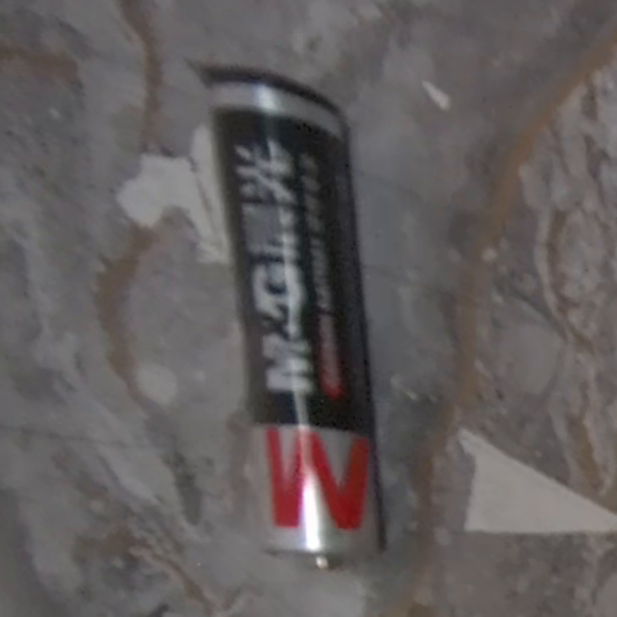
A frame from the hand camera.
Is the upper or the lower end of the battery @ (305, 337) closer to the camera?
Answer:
The lower end.
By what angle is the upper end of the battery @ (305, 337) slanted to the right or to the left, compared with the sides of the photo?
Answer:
6 degrees to the left.
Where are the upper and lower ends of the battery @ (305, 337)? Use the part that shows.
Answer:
(275, 75) and (330, 565)
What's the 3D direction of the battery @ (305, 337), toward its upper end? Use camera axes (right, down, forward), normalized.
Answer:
(0.02, -0.98, 0.21)
